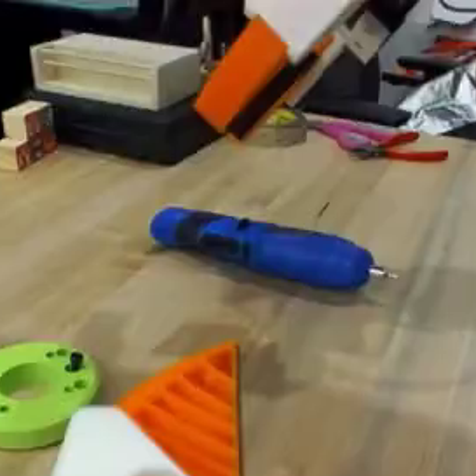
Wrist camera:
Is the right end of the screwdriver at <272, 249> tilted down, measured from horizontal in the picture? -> yep
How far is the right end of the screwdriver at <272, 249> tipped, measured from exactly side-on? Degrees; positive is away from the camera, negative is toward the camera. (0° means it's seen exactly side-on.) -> -21
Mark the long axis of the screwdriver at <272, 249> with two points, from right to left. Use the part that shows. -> <394, 278> and <151, 220>
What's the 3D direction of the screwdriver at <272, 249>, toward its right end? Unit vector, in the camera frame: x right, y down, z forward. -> [0.89, 0.21, -0.39]
